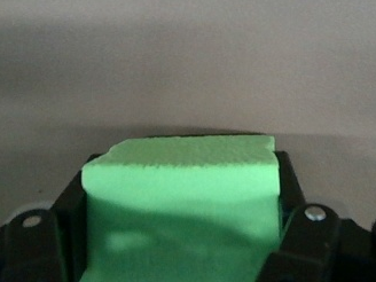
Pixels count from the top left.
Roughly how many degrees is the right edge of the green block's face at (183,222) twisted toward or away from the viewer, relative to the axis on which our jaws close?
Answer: toward the viewer by 4°
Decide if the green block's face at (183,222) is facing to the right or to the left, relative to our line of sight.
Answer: to the left
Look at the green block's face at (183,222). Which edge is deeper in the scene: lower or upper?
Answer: the lower edge
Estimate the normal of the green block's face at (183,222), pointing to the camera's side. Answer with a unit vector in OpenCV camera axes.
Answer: x=-0.14, y=0.17, z=-0.98
